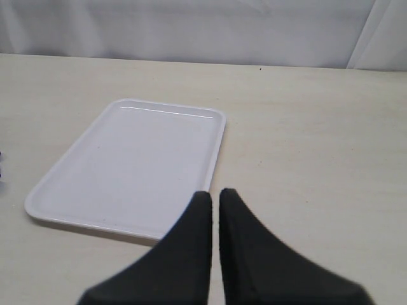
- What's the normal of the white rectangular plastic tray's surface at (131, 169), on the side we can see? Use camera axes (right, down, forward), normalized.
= x=0.05, y=-0.78, z=-0.63
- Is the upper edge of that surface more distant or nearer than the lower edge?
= more distant
